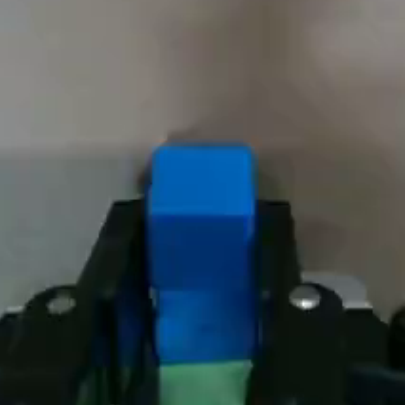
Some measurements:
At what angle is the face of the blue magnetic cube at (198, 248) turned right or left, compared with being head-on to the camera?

left by 4°

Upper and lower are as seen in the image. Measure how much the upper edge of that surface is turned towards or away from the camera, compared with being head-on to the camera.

towards the camera by 31°

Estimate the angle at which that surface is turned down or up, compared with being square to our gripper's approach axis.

down by 4°

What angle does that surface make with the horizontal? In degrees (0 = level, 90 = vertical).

10°

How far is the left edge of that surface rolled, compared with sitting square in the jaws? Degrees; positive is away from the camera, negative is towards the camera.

0

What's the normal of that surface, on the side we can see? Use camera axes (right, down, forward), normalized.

[-0.06, 0.47, -0.88]

